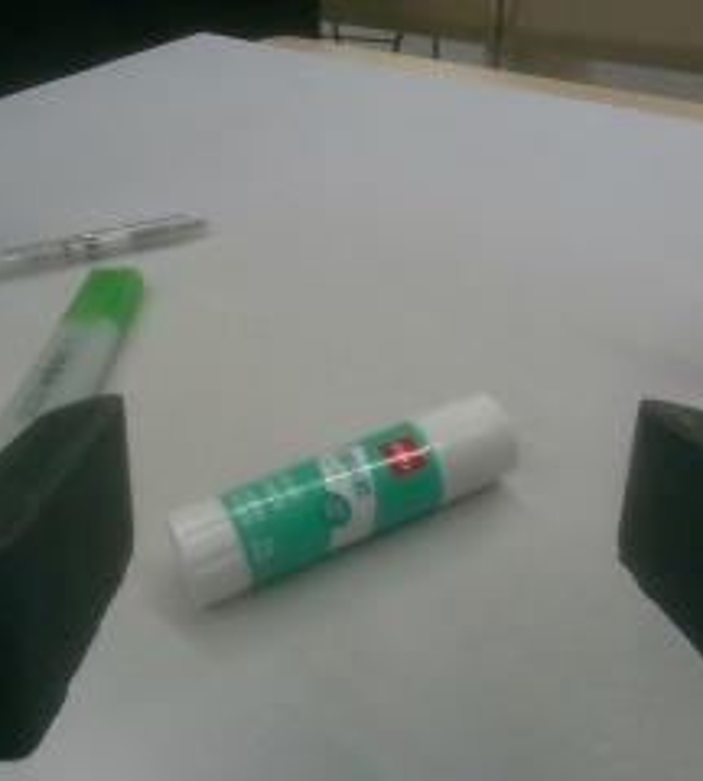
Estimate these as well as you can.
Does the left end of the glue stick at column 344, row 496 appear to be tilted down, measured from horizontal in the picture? yep
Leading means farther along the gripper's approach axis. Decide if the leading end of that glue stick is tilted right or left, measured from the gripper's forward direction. right
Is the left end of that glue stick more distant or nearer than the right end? nearer
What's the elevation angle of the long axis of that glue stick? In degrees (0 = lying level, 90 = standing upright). 1°
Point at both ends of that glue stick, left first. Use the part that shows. column 180, row 568 and column 507, row 425
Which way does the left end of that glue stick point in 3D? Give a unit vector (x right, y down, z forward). x=-0.88, y=0.34, z=-0.33
